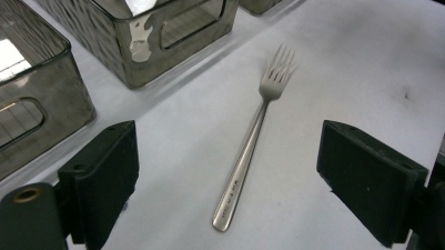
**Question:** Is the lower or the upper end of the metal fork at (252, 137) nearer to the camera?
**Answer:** lower

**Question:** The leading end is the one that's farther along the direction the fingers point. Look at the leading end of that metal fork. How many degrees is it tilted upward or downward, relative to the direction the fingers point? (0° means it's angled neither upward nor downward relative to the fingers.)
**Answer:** 35 deg up

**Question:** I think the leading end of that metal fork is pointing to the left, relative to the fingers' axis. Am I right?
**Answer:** no

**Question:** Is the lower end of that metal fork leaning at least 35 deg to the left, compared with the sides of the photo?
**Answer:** no

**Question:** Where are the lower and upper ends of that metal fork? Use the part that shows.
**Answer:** (217, 230) and (286, 45)

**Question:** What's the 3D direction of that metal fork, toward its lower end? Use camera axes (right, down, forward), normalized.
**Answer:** (-0.36, 0.76, -0.54)

